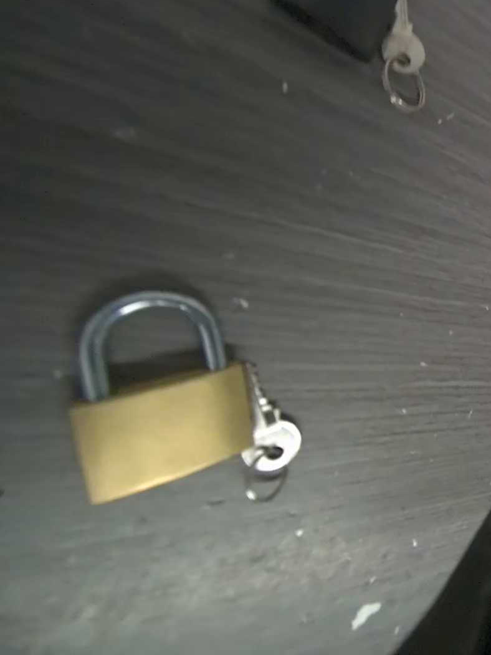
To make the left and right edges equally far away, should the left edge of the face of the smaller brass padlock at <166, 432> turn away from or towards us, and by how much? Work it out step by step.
Normal (right, down, forward): x=0.13, y=0.17, z=-0.98
Result: turn it away from us by 4°
